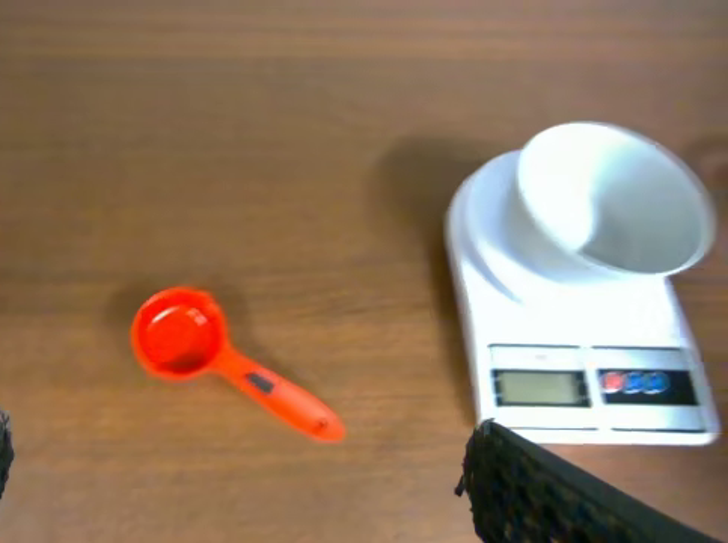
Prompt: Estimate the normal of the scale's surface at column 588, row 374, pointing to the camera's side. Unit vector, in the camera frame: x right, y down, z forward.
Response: x=0.26, y=-0.35, z=-0.90

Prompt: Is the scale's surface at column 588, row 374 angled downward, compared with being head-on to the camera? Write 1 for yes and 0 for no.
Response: 0

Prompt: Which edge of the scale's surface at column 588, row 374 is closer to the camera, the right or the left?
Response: Left.

